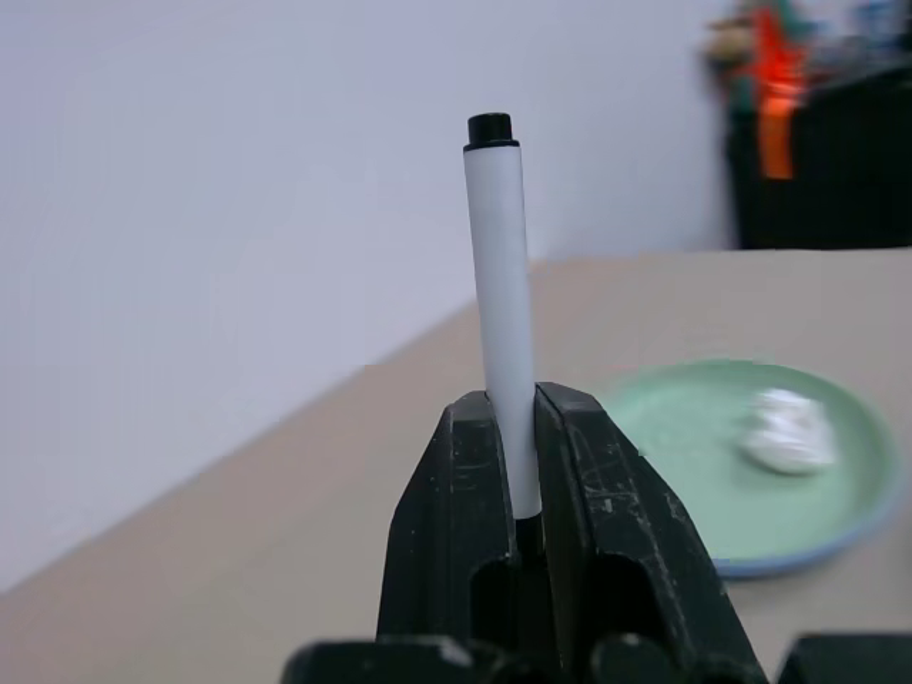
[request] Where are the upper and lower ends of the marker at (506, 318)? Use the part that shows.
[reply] (487, 113) and (524, 519)
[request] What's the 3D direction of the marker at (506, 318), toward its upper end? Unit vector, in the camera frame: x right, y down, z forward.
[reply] x=-0.11, y=-0.98, z=-0.17
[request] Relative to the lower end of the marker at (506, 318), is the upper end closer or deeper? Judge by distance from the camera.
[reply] Closer
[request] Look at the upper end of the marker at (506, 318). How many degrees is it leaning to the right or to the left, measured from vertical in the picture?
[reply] 5 degrees left
